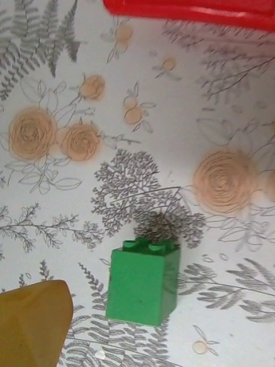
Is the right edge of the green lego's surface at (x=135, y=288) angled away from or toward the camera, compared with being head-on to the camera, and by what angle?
22 degrees toward.
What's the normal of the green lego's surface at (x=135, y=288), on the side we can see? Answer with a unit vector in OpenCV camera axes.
[-0.37, -0.06, -0.93]
